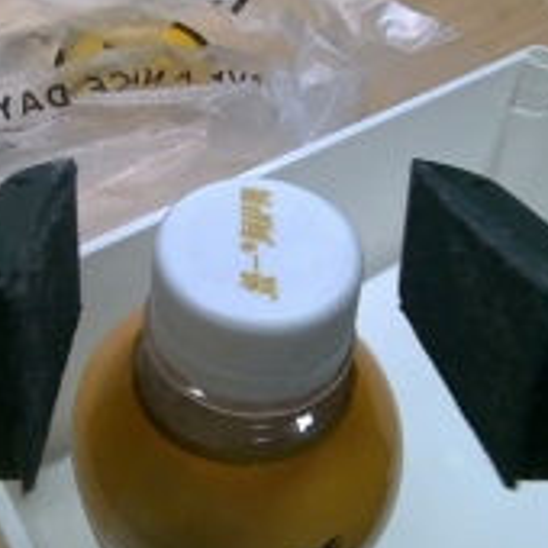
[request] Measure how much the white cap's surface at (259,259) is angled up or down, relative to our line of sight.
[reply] up by 43 deg
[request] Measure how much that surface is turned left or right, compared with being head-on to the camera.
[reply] right by 11 deg
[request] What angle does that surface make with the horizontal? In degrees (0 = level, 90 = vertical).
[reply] 1 deg
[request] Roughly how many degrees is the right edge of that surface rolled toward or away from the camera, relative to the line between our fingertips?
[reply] away by 2 deg
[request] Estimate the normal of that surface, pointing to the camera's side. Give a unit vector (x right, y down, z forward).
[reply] x=0.15, y=-0.66, z=-0.73
